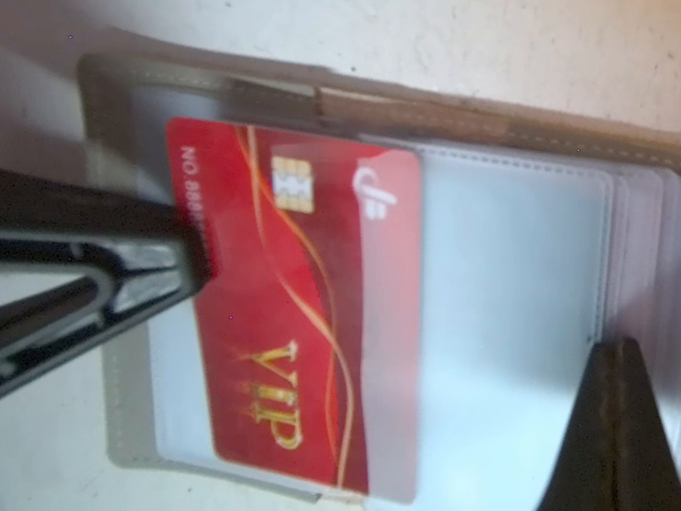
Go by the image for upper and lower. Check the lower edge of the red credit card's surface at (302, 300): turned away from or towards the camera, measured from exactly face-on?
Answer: away
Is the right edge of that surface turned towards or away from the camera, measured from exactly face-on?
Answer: towards
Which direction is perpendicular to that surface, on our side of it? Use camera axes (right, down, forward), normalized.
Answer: x=-0.58, y=0.43, z=-0.69
